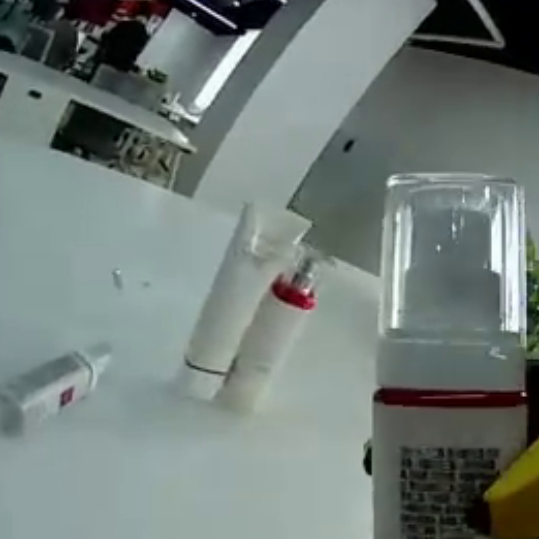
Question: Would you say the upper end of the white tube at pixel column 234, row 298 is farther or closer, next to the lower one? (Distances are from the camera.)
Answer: Closer

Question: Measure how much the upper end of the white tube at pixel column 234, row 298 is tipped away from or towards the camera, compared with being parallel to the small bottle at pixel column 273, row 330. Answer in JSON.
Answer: {"direction": "towards", "degrees": 2}

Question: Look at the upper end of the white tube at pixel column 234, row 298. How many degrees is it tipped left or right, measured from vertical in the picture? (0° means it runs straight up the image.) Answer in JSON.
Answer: {"direction": "right", "degrees": 26}

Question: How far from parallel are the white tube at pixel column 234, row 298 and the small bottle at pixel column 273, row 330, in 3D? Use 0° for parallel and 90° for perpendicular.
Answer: 2 deg

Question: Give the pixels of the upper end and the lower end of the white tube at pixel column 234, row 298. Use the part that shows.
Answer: column 284, row 206 and column 192, row 394

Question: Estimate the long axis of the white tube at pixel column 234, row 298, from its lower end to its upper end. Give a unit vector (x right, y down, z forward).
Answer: (0.47, -0.86, -0.22)

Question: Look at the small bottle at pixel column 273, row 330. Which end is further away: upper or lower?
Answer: The lower end

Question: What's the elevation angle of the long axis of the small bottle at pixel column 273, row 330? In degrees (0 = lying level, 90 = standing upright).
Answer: 87 deg

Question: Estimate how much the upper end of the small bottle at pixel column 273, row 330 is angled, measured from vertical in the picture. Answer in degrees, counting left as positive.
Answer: -28

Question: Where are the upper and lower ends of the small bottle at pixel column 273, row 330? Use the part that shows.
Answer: column 316, row 252 and column 233, row 411

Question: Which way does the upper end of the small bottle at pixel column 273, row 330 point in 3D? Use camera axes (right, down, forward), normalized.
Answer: (0.47, -0.86, -0.19)

